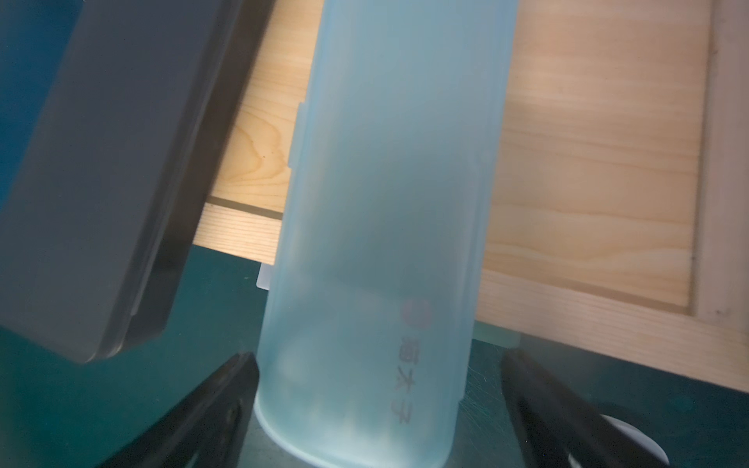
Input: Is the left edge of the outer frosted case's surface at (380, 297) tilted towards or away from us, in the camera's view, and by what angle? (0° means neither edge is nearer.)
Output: 4 deg away from us.
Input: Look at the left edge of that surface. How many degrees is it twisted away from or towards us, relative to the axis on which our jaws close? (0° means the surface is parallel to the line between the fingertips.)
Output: 5 deg away from us.
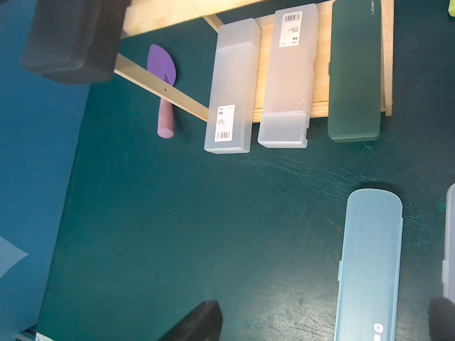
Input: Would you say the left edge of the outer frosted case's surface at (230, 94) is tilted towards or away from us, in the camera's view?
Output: Away from us.
